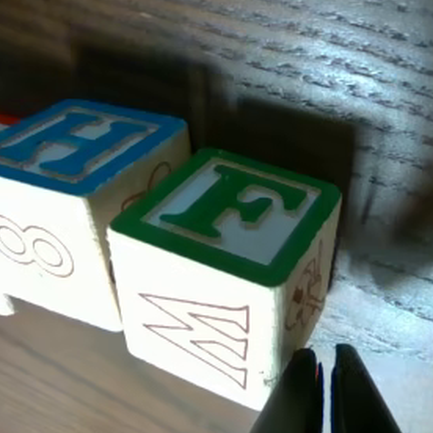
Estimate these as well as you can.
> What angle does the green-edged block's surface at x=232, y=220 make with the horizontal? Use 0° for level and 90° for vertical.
85°
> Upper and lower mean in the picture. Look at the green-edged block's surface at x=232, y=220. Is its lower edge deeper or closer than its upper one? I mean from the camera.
closer
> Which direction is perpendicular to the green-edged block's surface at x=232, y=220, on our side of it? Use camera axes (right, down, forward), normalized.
x=-0.05, y=-0.75, z=-0.66
